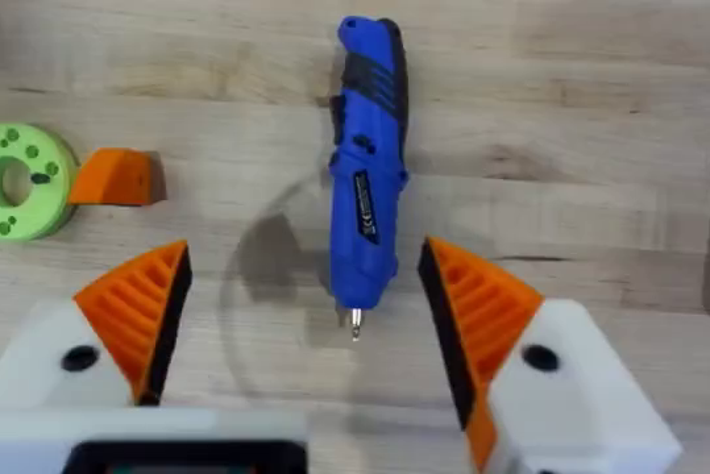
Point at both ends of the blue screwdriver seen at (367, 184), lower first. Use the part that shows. (354, 340) and (380, 17)
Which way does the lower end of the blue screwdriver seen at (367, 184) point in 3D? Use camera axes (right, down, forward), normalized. x=-0.08, y=1.00, z=0.00
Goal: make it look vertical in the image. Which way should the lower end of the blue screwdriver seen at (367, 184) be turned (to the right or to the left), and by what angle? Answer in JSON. {"turn": "right", "degrees": 5}
